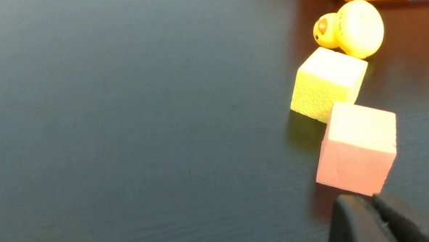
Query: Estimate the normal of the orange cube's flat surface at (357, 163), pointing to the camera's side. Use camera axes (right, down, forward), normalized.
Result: [-0.34, 0.56, -0.76]
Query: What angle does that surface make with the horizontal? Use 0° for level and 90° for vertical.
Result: 85 degrees
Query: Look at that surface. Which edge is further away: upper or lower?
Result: Lower
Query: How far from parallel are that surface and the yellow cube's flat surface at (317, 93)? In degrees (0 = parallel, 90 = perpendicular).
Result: 14 degrees
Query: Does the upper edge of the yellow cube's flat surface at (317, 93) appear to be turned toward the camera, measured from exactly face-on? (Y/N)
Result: Y
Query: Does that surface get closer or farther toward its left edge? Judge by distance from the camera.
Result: Farther
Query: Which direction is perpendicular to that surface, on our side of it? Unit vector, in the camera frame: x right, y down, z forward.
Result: [-0.55, 0.52, -0.65]
